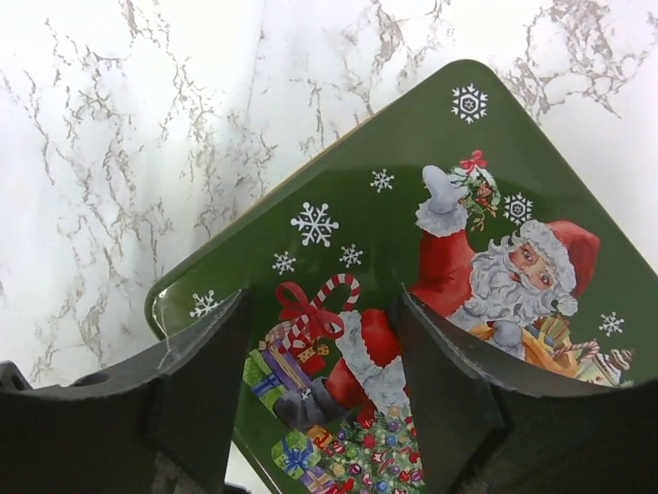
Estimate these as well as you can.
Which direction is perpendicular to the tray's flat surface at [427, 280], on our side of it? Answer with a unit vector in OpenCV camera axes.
(-0.03, -0.02, -1.00)
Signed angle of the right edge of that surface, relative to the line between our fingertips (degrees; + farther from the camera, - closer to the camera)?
-2
